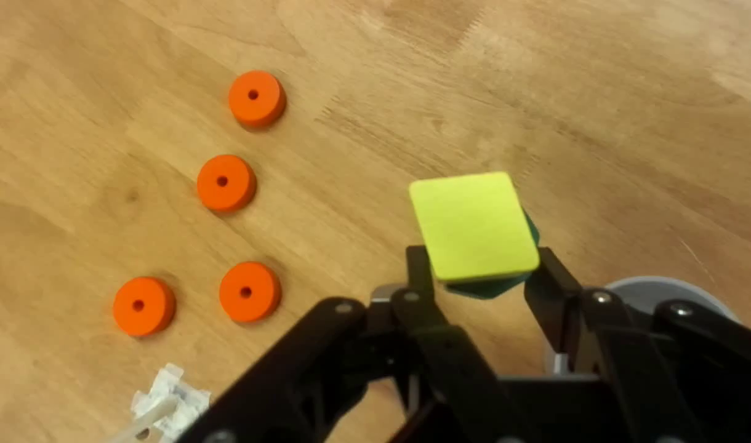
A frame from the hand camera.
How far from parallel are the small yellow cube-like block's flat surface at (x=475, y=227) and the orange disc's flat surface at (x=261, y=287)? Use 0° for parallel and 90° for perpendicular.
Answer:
17°
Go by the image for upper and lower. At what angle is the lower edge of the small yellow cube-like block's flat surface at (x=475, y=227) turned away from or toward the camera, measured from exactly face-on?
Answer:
25° toward
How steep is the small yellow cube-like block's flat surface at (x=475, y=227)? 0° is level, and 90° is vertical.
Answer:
17°
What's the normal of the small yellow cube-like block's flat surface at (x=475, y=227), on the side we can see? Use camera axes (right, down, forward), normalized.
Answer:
x=-0.10, y=-0.43, z=-0.90
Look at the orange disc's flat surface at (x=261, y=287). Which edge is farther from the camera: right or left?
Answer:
left
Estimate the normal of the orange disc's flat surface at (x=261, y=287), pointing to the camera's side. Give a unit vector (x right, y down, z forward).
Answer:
x=-0.15, y=-0.15, z=-0.98
